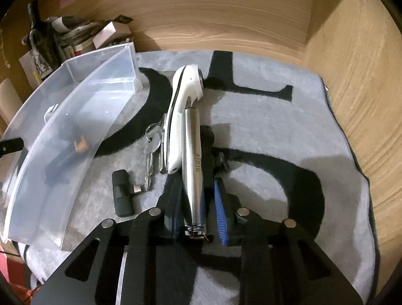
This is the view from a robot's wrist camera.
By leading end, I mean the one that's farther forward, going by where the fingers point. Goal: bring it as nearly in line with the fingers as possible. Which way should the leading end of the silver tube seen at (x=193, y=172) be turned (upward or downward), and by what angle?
turn it downward by 45 deg
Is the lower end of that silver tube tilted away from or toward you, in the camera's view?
toward me
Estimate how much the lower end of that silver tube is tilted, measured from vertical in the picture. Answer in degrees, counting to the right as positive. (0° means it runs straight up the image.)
3
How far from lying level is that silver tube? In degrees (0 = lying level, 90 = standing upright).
7 deg
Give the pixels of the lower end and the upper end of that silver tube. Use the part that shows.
(x=197, y=237) and (x=189, y=107)
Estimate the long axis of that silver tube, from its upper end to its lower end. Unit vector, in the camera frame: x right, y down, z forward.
[0.07, 0.89, -0.45]
